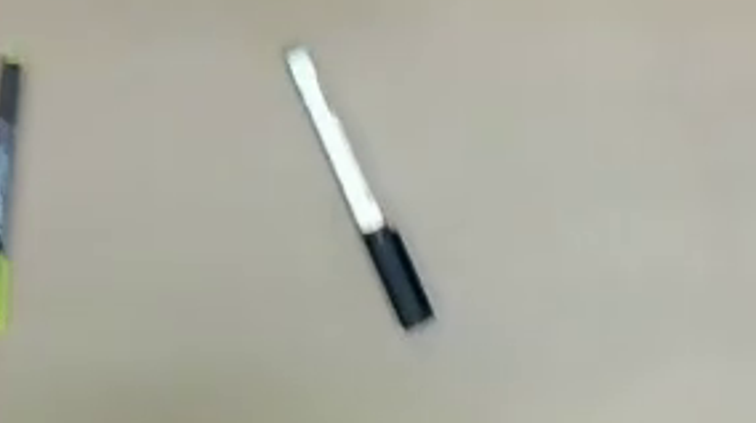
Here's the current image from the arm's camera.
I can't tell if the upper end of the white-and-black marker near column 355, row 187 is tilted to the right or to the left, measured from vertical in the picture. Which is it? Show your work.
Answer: Ends: upper column 288, row 50; lower column 420, row 325
Result: To the left.
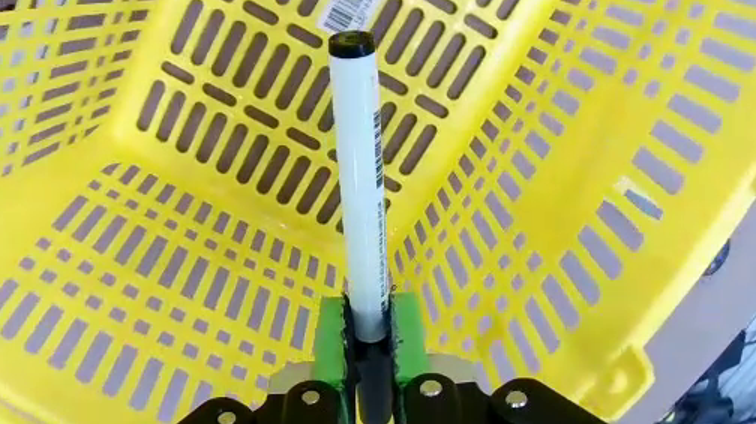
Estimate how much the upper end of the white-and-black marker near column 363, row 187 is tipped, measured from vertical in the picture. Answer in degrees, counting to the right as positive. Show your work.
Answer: Ends: upper column 351, row 31; lower column 374, row 342
Result: -4
